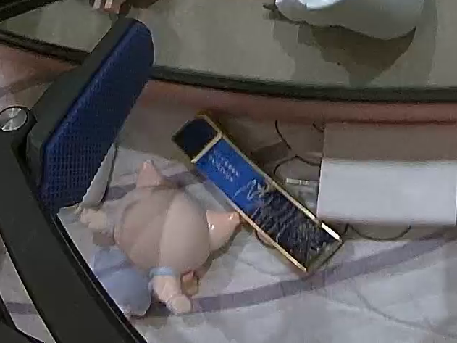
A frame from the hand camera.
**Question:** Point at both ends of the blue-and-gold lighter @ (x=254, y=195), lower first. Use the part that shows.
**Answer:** (x=326, y=261) and (x=187, y=121)

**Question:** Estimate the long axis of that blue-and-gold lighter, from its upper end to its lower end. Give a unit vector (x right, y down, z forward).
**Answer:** (0.62, 0.72, -0.30)

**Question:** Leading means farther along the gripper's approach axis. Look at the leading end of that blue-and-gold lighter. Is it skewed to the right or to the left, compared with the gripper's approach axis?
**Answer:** Left.

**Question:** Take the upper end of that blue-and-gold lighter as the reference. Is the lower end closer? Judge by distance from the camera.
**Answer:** Yes.

